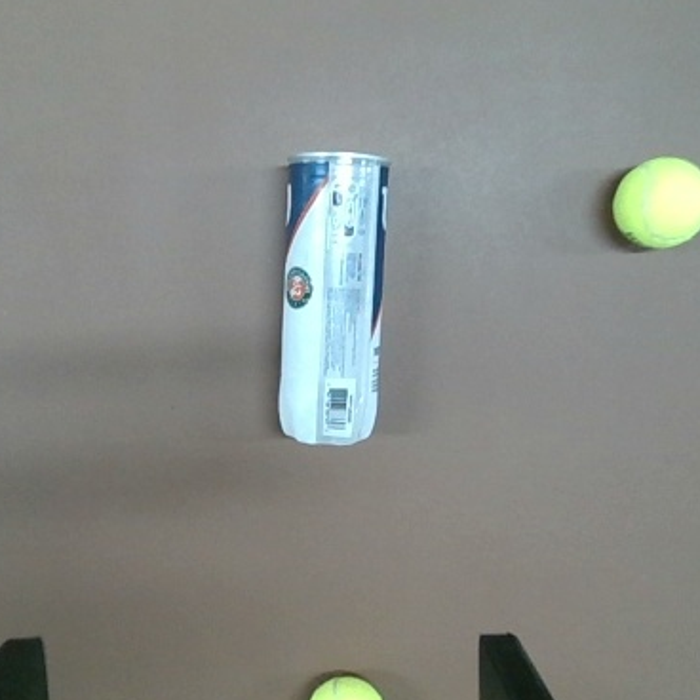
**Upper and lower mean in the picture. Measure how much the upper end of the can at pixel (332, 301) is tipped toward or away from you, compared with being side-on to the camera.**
7° toward

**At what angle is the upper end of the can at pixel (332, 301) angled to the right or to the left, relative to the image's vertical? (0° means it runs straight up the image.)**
3° right

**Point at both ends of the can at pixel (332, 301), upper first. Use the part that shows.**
(341, 153) and (324, 443)

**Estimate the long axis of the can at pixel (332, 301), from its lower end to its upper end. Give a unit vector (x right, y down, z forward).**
(0.06, -0.98, -0.19)

